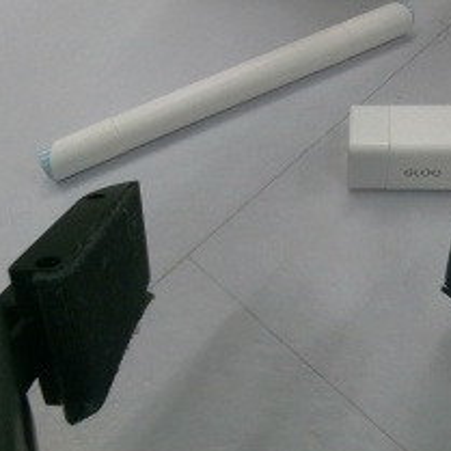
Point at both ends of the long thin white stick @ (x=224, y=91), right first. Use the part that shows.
(x=412, y=14) and (x=42, y=166)
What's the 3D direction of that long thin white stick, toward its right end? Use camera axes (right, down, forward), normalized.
x=0.91, y=-0.41, z=0.05
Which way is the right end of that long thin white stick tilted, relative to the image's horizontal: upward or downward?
up
